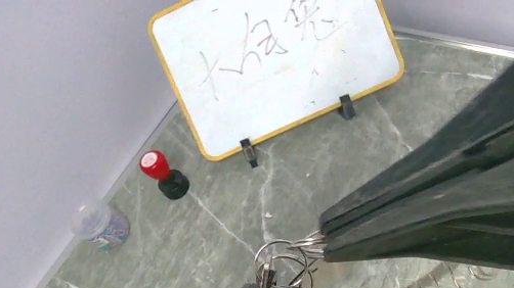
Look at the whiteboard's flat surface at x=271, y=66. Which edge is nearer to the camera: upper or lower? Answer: Lower
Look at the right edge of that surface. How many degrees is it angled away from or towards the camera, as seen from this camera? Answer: Towards by 4°
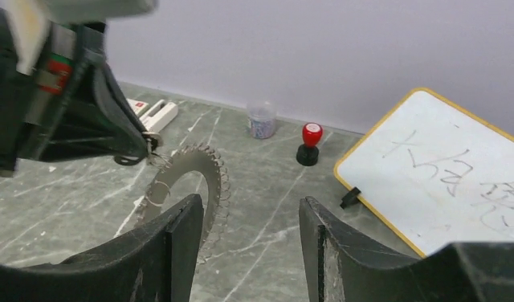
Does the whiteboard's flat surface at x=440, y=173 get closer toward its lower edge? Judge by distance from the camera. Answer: Yes
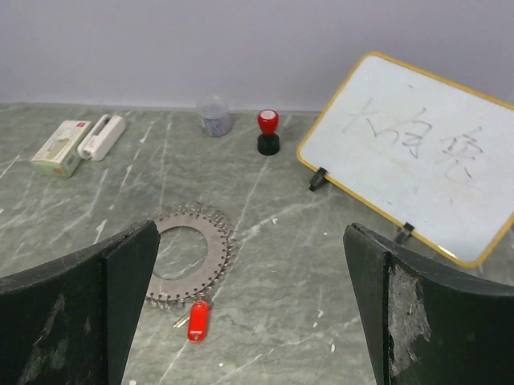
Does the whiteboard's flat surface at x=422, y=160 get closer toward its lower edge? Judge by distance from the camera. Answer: Yes
